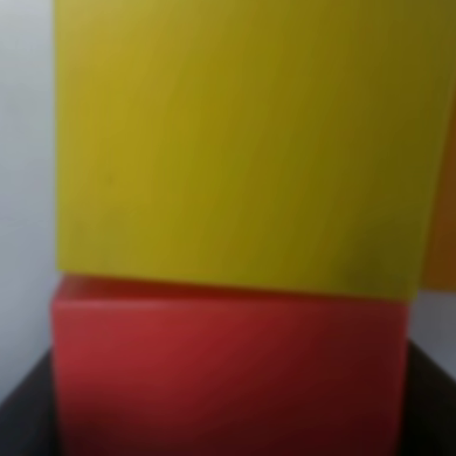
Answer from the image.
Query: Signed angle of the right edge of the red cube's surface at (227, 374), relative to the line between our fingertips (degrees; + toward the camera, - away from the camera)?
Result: 0
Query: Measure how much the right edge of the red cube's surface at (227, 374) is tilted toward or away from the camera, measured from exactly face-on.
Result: away from the camera by 3°
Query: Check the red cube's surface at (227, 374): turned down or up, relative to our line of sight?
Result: down
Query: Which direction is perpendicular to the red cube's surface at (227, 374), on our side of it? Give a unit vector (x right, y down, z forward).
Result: (0.05, 0.36, -0.93)
